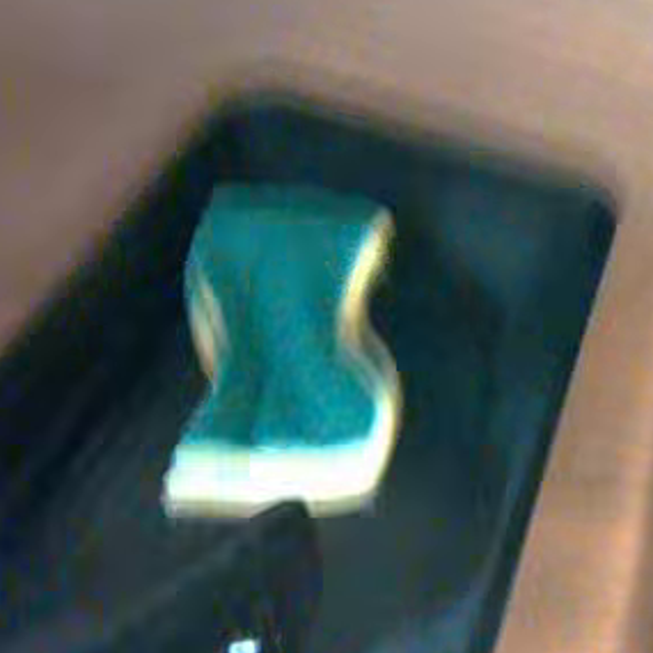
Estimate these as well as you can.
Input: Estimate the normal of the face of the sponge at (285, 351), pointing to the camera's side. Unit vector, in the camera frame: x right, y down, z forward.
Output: (-0.14, -0.53, -0.83)
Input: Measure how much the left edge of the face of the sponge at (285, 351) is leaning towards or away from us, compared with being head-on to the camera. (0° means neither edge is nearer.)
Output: Away from us by 12 deg.
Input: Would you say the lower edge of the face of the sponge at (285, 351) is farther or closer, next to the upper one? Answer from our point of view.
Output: Closer.
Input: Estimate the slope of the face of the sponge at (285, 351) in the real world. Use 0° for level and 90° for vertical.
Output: 1 deg.
